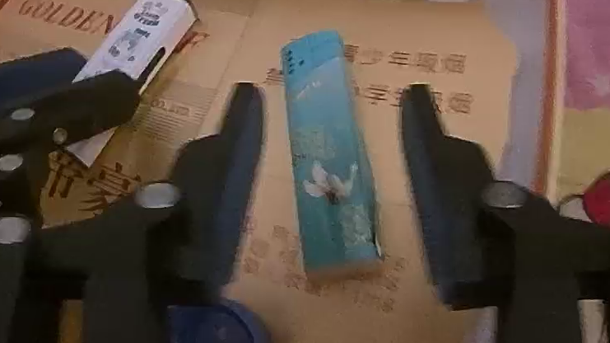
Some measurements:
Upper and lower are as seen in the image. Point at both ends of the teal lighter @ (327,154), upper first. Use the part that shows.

(313,32) and (342,274)

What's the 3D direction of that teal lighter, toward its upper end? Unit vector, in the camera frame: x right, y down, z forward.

[-0.08, -0.93, 0.35]

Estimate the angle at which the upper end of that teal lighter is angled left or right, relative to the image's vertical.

left by 7°

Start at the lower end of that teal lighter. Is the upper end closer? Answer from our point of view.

no

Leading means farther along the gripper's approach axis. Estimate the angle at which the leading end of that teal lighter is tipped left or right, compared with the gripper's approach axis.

left by 8°

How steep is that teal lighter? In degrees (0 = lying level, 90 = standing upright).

2°

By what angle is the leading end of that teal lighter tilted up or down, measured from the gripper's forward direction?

up by 31°

